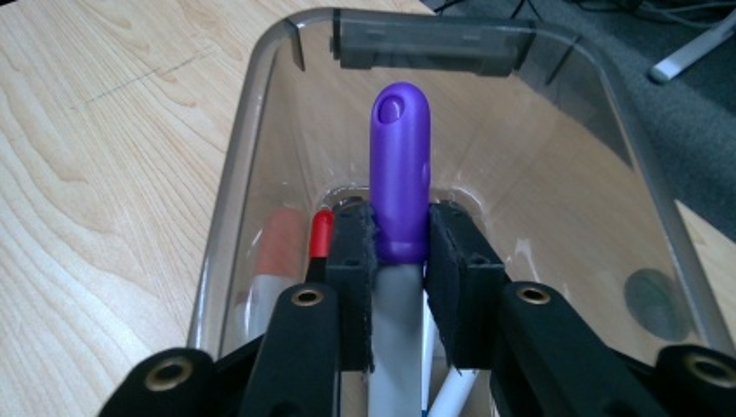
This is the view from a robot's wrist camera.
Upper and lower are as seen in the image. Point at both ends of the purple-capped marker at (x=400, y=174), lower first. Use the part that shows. (x=399, y=263) and (x=400, y=82)
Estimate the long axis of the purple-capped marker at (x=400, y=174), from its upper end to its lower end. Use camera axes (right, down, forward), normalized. [-0.01, 1.00, -0.06]
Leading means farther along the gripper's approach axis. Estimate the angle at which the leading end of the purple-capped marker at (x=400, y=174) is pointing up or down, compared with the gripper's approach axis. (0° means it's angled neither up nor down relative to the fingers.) Up by 69 degrees.
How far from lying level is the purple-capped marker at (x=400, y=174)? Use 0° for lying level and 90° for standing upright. 23 degrees.
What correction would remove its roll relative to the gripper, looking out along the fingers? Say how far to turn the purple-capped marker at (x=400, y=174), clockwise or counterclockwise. 0 degrees.
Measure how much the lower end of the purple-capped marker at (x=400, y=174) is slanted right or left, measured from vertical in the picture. 0 degrees.
